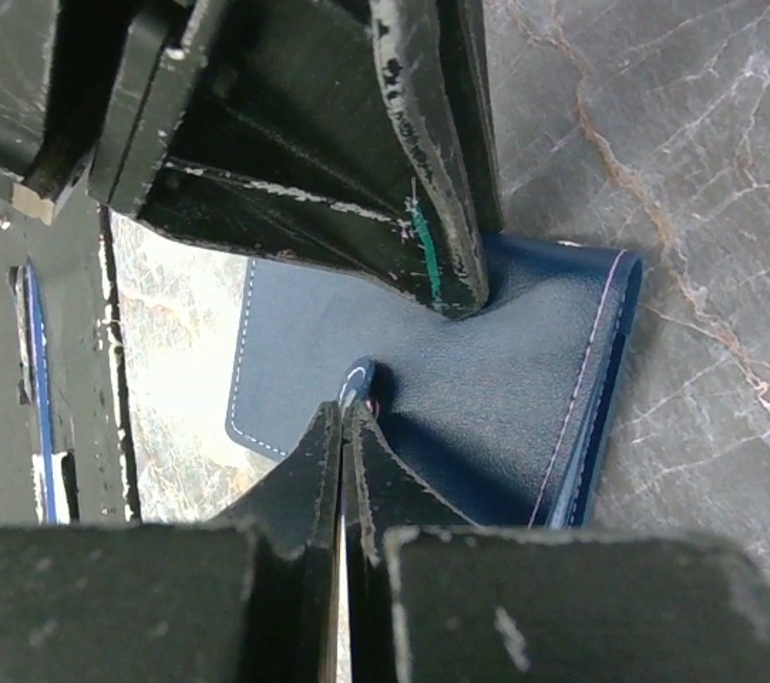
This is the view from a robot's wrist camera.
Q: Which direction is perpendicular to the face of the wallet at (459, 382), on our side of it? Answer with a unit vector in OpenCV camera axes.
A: [-0.53, -0.10, -0.84]
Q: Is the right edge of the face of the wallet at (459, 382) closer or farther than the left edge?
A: Closer
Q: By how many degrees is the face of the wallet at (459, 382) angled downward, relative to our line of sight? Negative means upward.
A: -3
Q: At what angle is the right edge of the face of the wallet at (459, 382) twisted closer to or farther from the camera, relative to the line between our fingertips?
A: Closer by 36 deg
